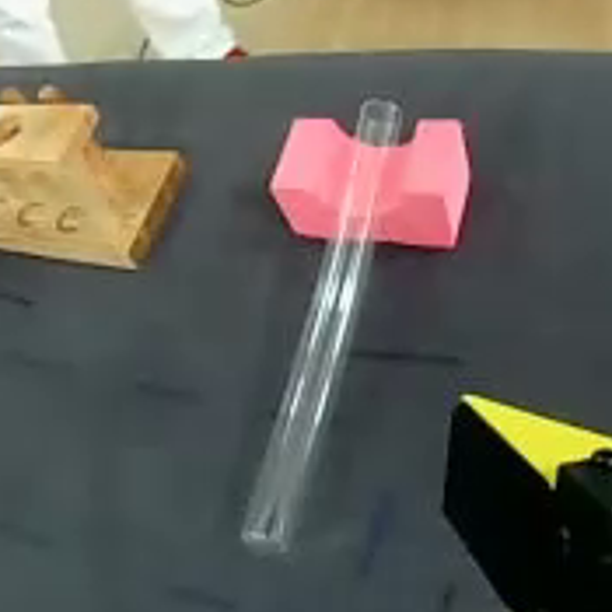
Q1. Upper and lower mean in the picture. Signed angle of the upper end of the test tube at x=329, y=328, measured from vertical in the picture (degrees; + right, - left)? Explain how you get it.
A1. Ends: upper x=385, y=100; lower x=262, y=552
Result: 15

